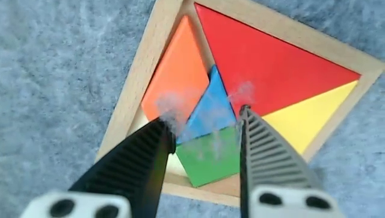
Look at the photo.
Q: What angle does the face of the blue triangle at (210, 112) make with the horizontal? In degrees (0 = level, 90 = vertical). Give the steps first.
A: Normal (right, down, forward): (0.11, 0.54, -0.83)
Up: (0.12, 0.57, -0.82)
Result: 2°
